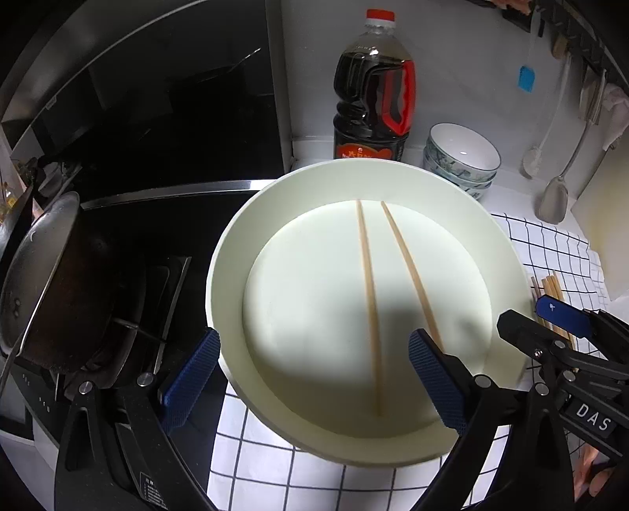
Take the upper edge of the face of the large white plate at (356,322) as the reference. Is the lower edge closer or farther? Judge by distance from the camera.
Closer.
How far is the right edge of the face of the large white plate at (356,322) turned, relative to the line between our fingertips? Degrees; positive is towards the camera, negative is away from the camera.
2
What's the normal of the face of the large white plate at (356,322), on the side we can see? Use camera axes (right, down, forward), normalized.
[-0.02, -0.56, -0.83]
